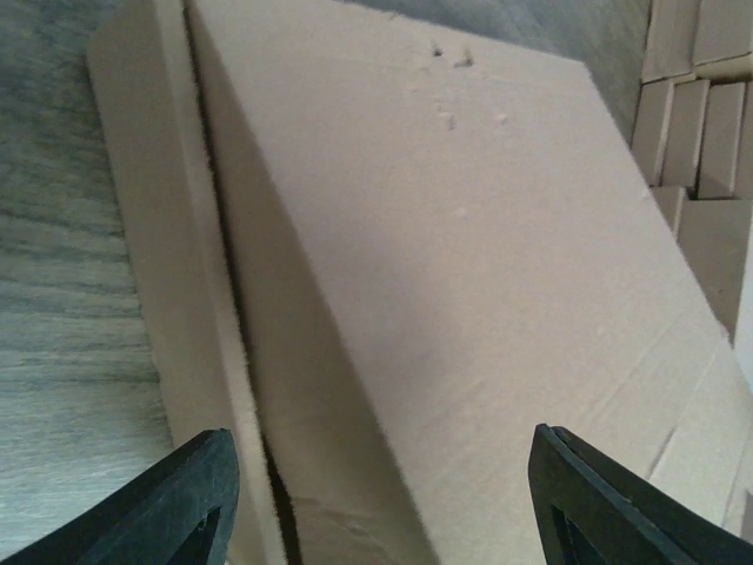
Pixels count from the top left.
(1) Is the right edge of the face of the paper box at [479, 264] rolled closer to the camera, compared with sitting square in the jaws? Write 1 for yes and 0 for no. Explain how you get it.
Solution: Normal (right, down, forward): (0.62, -0.29, -0.73)
Line between the fingertips: (1.00, -0.01, -0.02)
Result: 0
